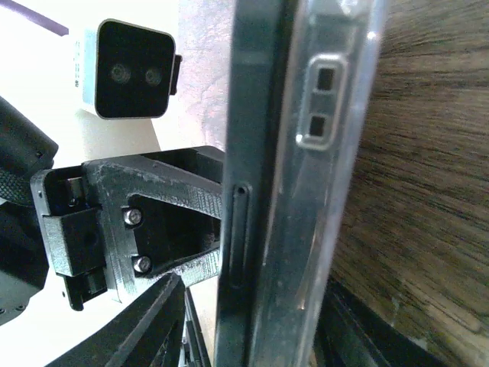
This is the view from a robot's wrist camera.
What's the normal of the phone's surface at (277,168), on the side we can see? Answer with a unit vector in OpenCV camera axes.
[-0.38, 0.24, -0.89]
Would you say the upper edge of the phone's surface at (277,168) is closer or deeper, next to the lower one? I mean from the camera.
closer
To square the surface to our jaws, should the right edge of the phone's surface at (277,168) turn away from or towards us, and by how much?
turn it 22° away from us
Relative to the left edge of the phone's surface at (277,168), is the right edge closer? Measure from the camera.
yep
